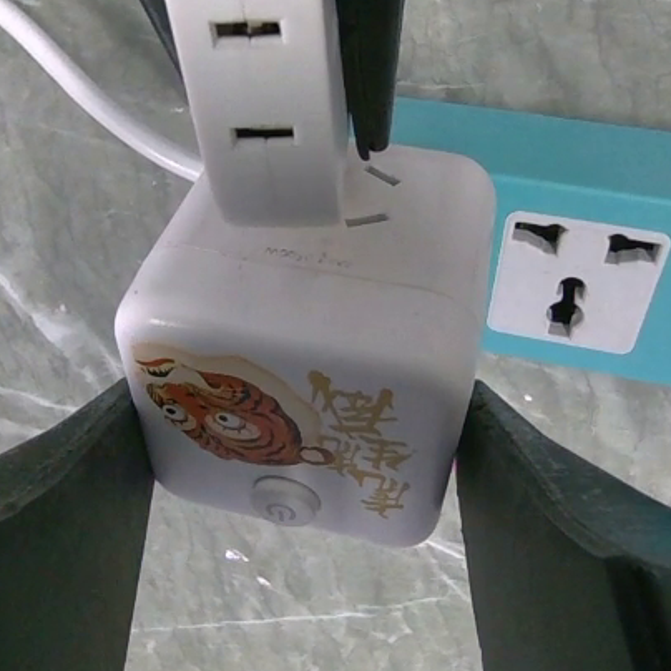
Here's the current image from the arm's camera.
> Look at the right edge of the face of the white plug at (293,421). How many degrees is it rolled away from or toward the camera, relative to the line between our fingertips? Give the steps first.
Normal (right, down, forward): [-0.17, 0.61, -0.78]
Line between the fingertips: [1.00, 0.01, -0.01]
Result: toward by 9°
